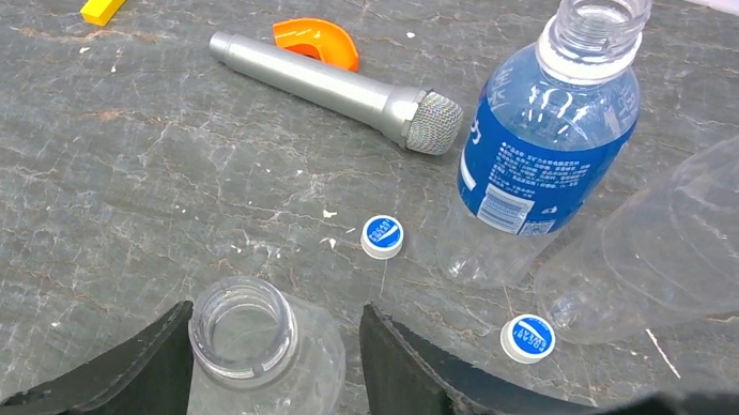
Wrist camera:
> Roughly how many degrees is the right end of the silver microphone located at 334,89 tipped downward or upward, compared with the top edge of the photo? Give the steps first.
Ends: right 456,135; left 209,42
Result: 21 deg downward
